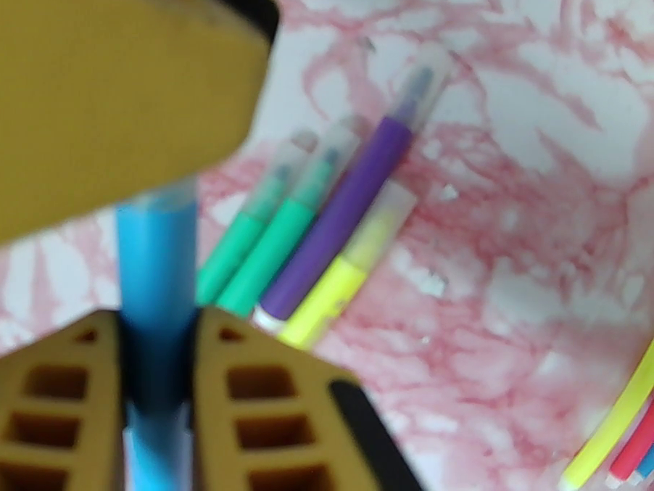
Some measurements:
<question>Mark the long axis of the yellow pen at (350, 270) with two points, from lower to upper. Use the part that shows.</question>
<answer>(288, 345) and (407, 189)</answer>
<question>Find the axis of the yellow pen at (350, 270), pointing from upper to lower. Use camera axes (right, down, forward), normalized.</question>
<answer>x=-0.60, y=0.80, z=0.07</answer>
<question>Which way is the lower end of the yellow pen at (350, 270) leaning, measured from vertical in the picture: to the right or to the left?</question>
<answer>To the left</answer>
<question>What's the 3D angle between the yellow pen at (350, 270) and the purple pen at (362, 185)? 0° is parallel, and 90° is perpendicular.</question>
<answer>2 degrees</answer>
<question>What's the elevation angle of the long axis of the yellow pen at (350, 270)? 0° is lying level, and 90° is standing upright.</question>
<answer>4 degrees</answer>
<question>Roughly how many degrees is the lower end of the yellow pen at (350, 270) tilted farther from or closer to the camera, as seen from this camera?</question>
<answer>5 degrees farther from the camera</answer>
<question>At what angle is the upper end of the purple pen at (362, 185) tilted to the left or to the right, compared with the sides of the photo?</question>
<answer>33 degrees to the right</answer>
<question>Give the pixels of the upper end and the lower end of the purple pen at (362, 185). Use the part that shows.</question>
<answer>(441, 46) and (268, 316)</answer>
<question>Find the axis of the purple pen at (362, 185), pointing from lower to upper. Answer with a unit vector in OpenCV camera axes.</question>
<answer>x=0.57, y=-0.82, z=-0.05</answer>
